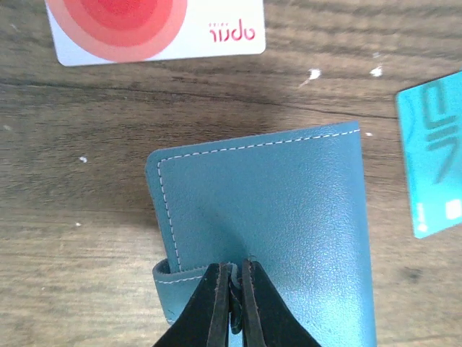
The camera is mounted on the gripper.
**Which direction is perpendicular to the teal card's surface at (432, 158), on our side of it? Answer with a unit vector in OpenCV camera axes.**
x=0.16, y=0.20, z=-0.97

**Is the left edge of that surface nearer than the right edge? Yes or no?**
Yes.

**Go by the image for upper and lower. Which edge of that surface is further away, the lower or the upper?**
The lower edge.

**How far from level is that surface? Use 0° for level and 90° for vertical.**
1°.

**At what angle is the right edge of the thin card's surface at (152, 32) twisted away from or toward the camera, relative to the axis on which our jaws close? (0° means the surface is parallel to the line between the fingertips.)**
11° away from the camera.

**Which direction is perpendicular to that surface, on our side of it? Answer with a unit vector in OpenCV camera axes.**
x=0.18, y=0.19, z=-0.97

